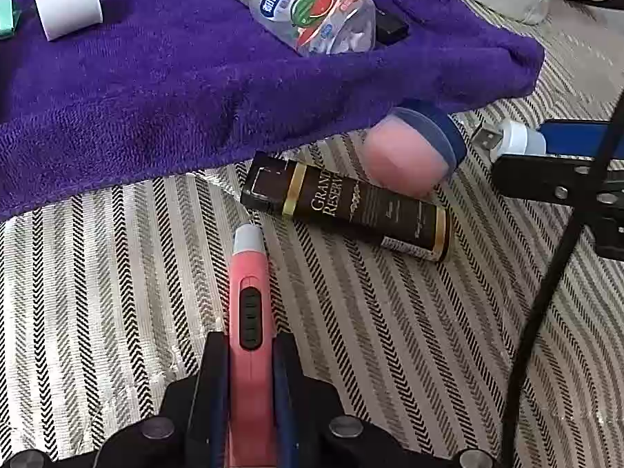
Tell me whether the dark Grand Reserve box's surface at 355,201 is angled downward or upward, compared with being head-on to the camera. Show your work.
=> Normal (right, down, forward): [0.19, -0.46, -0.87]
Result: Upward.
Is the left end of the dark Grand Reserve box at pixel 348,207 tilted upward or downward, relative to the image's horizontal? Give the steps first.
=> Ends: left 244,178; right 451,239
Result: Upward.
